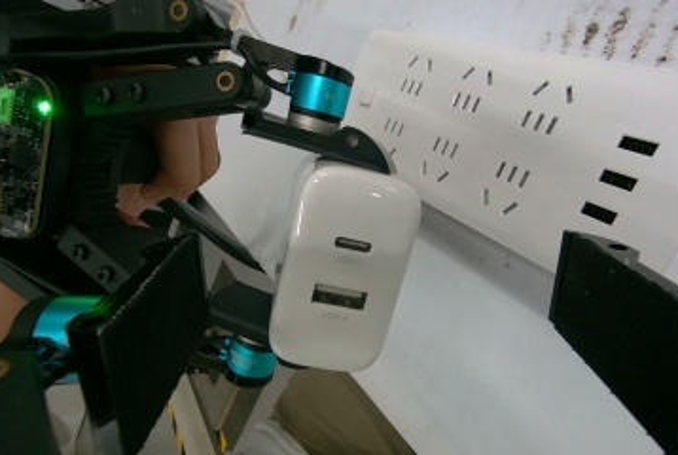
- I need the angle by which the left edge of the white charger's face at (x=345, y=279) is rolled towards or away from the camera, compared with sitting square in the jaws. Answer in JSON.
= {"direction": "towards", "degrees": 1}
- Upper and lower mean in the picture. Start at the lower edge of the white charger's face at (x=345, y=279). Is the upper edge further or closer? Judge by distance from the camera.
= Closer.
